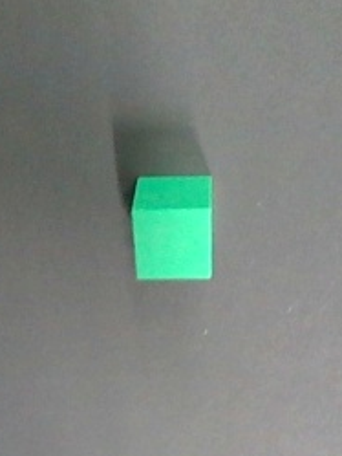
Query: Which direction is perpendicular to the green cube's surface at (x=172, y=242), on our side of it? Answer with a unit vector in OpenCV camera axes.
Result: [-0.10, 0.44, -0.89]
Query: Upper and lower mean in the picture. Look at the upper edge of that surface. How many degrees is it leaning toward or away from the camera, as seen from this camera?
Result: Toward the camera by 27 deg
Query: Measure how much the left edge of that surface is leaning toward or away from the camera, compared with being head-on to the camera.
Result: Away from the camera by 6 deg
